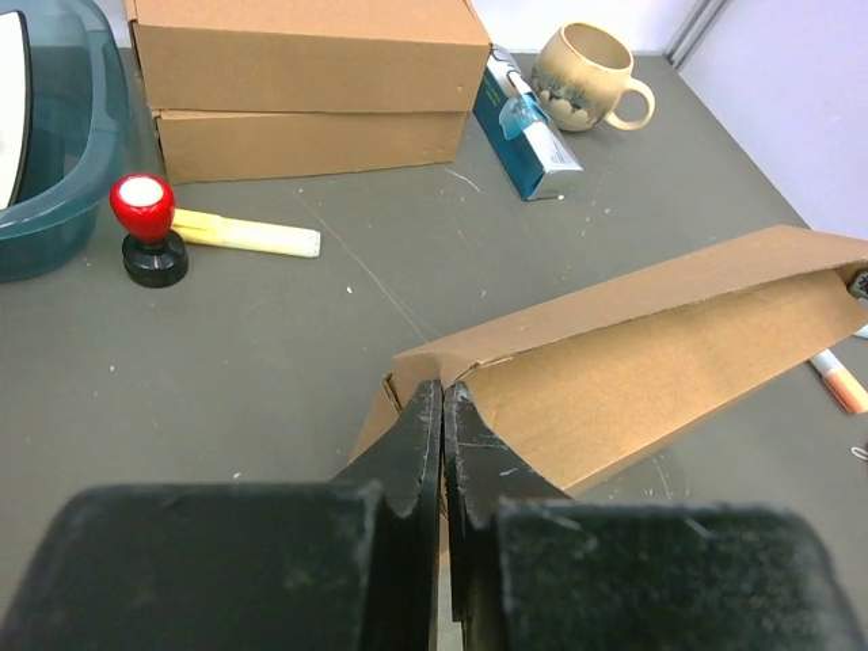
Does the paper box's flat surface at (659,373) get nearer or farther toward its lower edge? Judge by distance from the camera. Nearer
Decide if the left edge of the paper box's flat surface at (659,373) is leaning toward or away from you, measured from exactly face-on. Toward
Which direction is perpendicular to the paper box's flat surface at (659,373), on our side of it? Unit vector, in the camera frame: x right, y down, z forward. x=0.28, y=-0.46, z=-0.84
